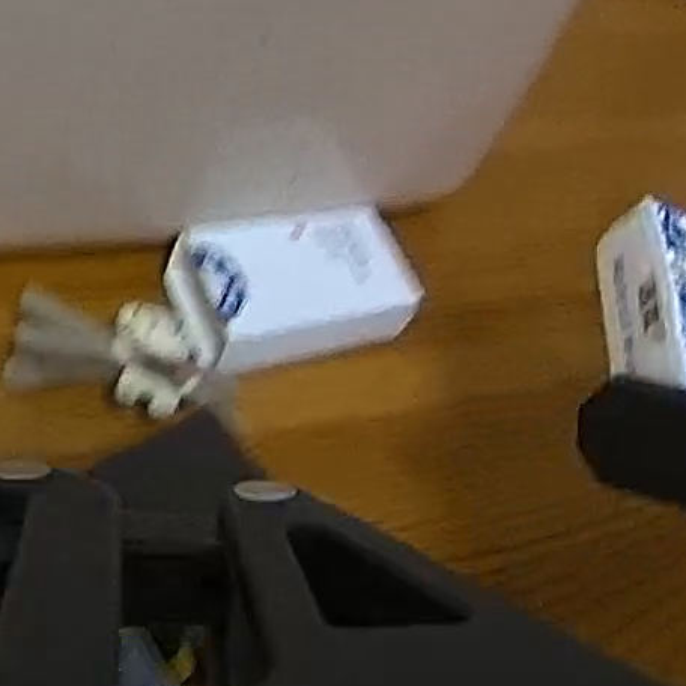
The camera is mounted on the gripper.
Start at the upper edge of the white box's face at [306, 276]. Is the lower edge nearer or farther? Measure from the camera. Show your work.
Normal (right, down, forward): [0.43, -0.58, -0.70]
Result: Nearer.
